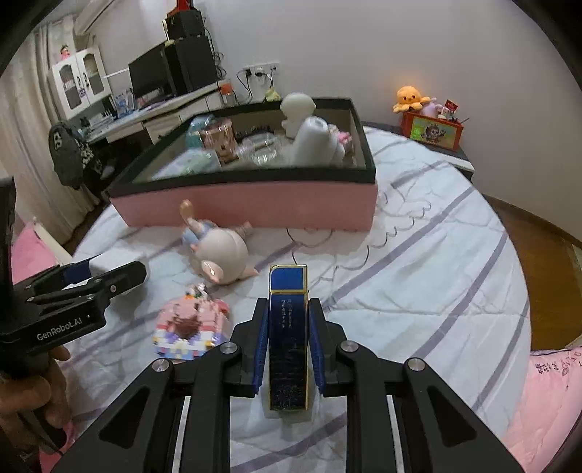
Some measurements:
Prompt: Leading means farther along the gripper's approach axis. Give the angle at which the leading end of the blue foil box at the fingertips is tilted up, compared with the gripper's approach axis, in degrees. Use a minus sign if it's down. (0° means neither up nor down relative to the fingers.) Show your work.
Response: Ends: upper (287, 265); lower (289, 409)
Axis, lower to upper (right, down, forward): (-0.02, -0.92, 0.38)
Fingers: (-0.02, -0.20, 0.98)
Result: 56

